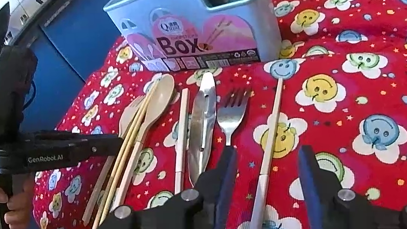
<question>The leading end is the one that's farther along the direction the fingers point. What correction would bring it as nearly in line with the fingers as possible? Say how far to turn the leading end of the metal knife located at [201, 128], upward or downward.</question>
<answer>turn it 33 degrees downward</answer>
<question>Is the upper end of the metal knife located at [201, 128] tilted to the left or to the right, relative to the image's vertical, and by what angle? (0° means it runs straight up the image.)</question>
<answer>8 degrees to the right</answer>
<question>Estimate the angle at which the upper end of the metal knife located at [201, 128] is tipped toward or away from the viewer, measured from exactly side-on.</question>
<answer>35 degrees away from the viewer</answer>
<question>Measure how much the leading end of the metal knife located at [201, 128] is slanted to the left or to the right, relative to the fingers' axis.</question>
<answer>3 degrees to the left</answer>
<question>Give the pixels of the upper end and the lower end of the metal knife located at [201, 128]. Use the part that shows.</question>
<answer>[210, 72] and [194, 185]</answer>
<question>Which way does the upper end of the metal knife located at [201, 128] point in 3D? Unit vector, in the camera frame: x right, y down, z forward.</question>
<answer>(0.13, -0.80, 0.59)</answer>
